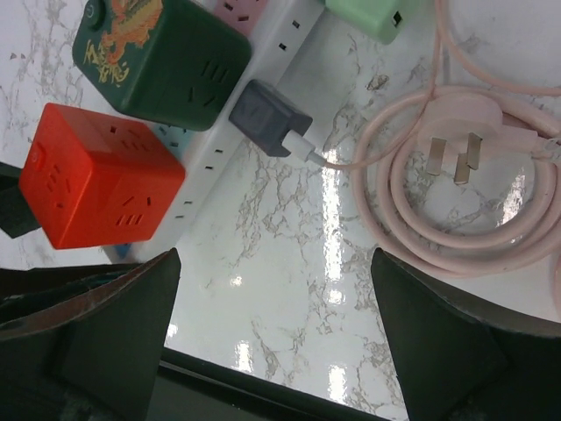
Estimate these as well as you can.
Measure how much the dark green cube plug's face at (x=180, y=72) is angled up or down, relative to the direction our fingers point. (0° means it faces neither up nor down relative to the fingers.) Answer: 9 deg down
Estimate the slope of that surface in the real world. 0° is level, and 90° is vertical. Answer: 82 deg
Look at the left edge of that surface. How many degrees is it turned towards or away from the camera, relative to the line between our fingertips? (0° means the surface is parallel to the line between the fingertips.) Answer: 41 deg towards the camera
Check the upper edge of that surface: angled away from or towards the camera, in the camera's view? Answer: Towards the camera
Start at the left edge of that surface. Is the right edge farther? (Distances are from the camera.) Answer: Yes
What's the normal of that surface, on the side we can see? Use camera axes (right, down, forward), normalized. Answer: (0.66, 0.64, -0.39)
